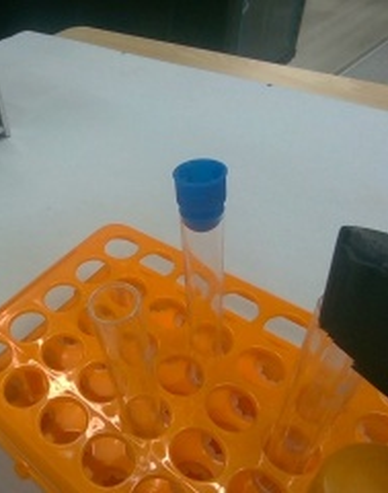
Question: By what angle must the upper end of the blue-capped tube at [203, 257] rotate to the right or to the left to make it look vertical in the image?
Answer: turn it right by 2°

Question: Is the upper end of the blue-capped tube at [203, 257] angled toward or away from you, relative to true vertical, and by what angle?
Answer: toward by 2°

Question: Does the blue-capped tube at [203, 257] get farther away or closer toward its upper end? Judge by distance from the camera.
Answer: closer

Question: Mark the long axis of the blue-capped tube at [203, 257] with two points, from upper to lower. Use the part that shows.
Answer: [199, 159] and [206, 356]

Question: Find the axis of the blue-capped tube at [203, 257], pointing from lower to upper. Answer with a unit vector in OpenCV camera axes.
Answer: x=-0.04, y=-0.71, z=-0.70

